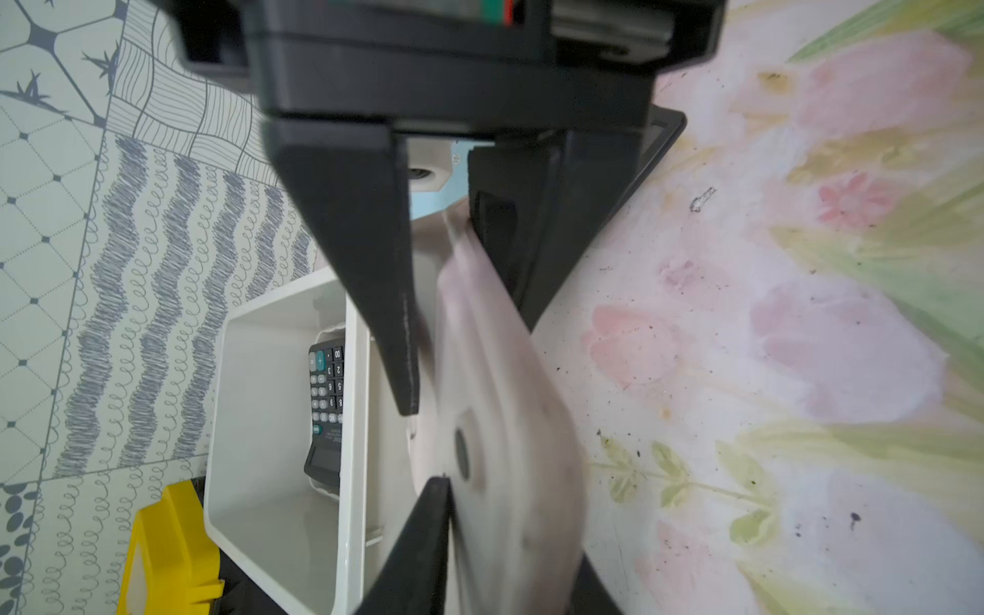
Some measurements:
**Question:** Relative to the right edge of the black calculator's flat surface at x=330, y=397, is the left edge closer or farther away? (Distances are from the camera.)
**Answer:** farther away

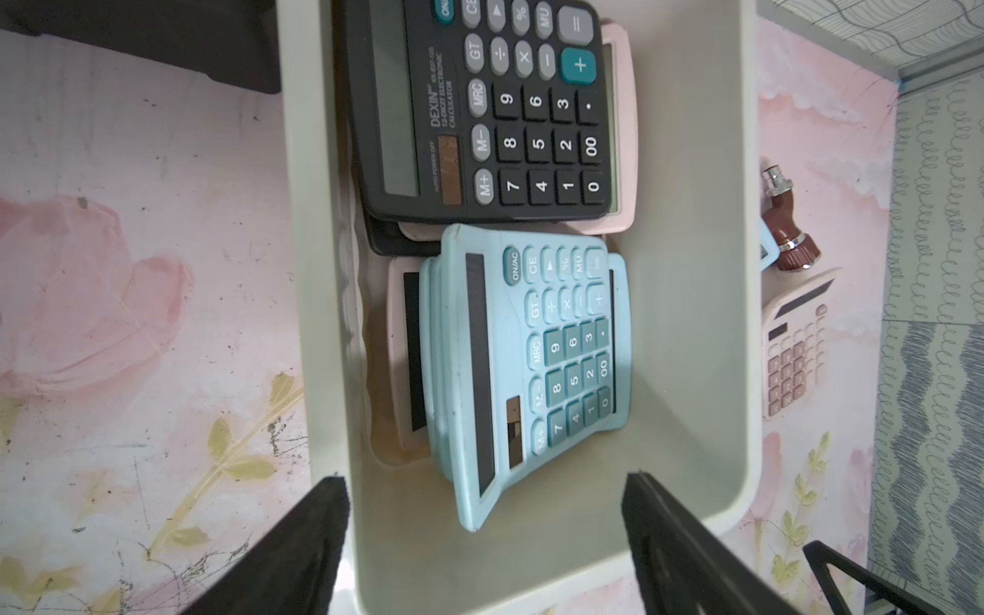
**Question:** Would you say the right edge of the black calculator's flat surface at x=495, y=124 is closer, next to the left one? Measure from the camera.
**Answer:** nope

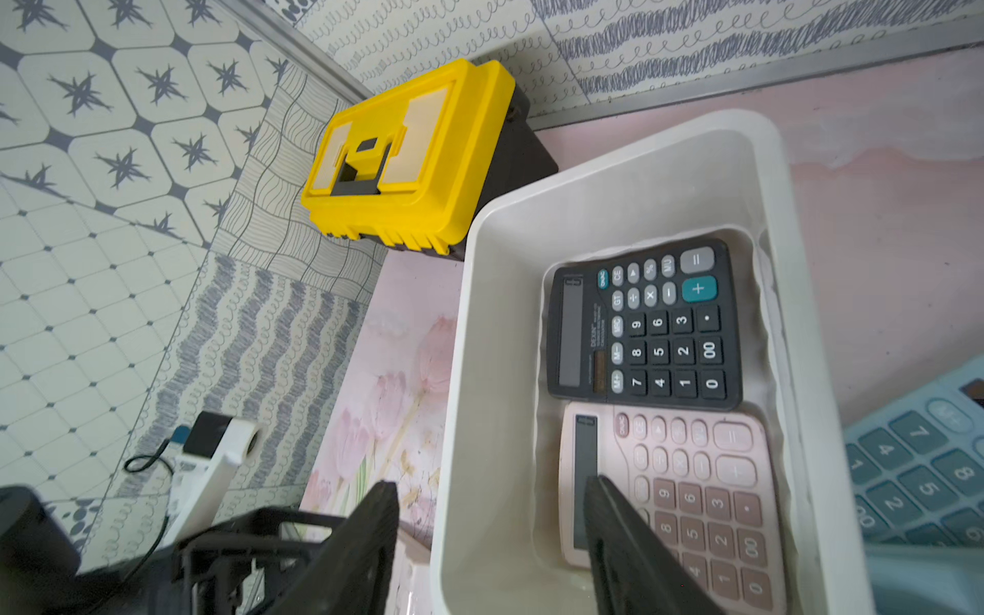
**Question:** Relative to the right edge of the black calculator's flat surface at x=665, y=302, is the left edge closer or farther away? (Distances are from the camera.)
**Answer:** farther away

